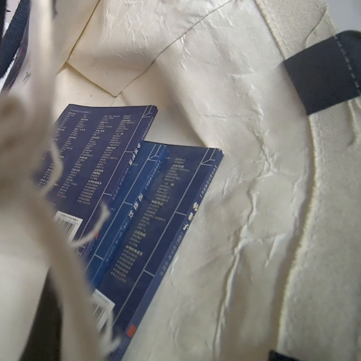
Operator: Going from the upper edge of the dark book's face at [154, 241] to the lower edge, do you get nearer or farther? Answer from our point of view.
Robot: Nearer.
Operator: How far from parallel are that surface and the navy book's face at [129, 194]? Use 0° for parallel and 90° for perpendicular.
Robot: 21 deg.
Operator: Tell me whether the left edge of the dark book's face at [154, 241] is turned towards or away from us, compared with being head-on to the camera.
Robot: Away.
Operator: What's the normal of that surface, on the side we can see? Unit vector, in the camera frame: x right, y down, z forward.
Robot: [-0.26, -0.64, -0.72]
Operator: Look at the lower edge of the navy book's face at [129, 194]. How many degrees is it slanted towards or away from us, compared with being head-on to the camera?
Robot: 31 deg towards.
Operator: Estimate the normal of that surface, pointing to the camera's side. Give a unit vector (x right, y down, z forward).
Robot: [0.07, -0.56, -0.82]
